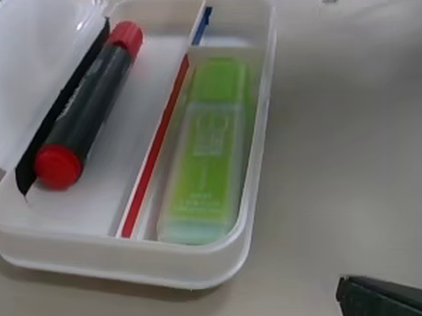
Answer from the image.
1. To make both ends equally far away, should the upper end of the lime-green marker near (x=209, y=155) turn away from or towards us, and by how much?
Turn it 55 degrees towards us.
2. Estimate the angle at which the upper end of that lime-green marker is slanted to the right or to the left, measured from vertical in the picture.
11 degrees right.
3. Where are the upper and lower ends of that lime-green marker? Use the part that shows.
(x=228, y=58) and (x=192, y=247)
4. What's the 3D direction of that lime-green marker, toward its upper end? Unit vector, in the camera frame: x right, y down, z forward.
(0.11, -0.60, 0.79)
